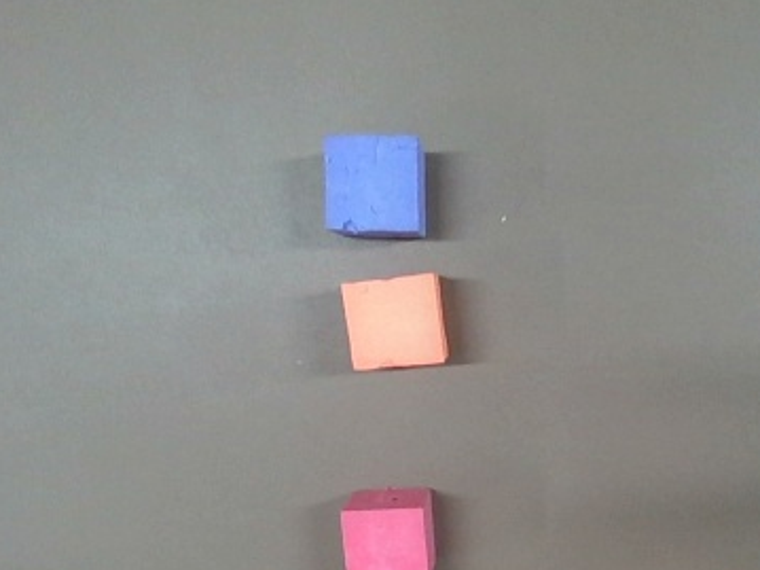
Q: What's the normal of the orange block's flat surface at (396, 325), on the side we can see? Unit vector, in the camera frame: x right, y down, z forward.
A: x=-0.15, y=-0.01, z=-0.99
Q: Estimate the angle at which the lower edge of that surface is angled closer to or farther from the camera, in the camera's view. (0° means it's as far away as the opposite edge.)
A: Farther by 2°
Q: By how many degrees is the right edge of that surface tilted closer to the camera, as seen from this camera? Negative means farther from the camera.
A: 7
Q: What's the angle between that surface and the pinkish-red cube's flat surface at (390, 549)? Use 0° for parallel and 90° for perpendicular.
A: 1°
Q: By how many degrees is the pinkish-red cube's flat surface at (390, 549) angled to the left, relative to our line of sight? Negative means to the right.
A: 7
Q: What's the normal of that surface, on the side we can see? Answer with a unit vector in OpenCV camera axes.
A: x=-0.14, y=-0.02, z=-0.99
